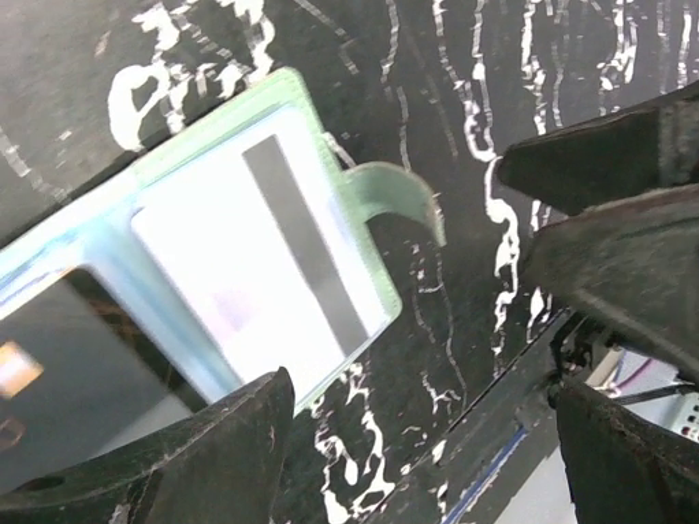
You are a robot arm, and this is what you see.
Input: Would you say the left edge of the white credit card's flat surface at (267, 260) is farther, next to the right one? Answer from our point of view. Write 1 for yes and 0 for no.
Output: 0
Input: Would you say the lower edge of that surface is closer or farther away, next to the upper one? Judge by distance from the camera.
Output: Farther away
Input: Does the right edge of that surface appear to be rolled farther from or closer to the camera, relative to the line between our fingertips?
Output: Farther from the camera
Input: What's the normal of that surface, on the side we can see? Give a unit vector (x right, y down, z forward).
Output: (0.68, 0.17, -0.72)
